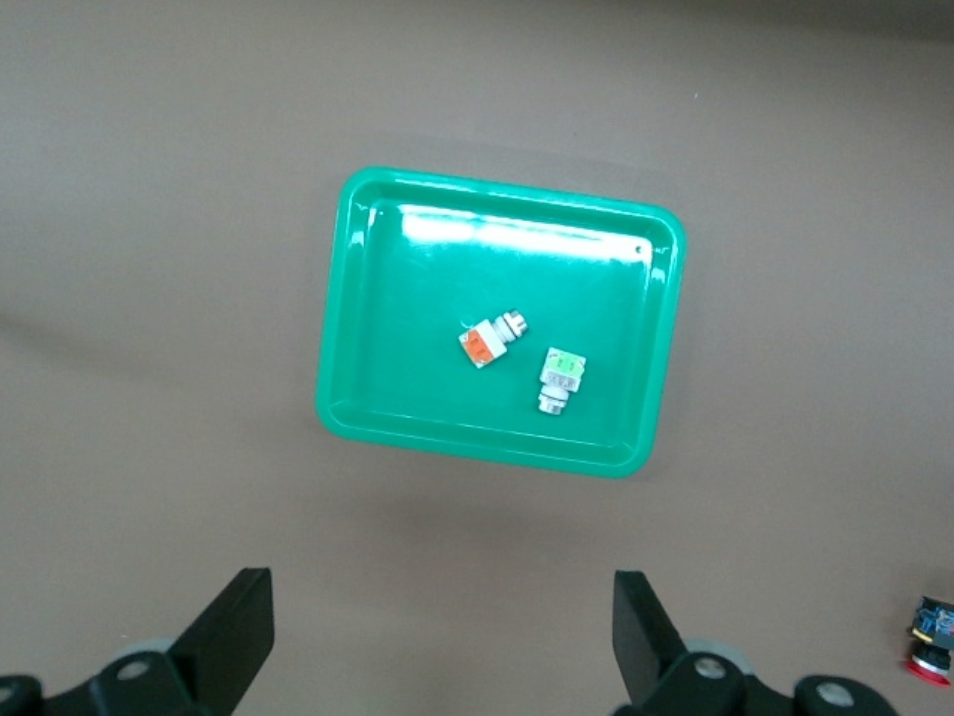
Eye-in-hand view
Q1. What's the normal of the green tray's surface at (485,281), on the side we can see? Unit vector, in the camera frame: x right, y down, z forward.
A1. (-0.04, 0.08, -1.00)

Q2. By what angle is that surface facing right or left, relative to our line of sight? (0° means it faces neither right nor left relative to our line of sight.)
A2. Left by 2 degrees

